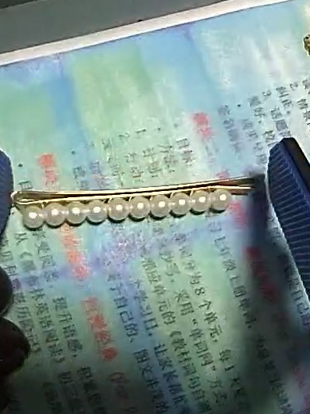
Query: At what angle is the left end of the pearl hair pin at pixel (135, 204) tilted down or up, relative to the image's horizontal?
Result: down by 5 degrees
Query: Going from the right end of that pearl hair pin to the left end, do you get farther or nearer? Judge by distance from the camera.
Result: nearer
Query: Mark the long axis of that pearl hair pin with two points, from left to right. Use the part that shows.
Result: (13, 210) and (257, 190)
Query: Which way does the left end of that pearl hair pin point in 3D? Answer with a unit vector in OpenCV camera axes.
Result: x=-0.98, y=0.09, z=-0.17
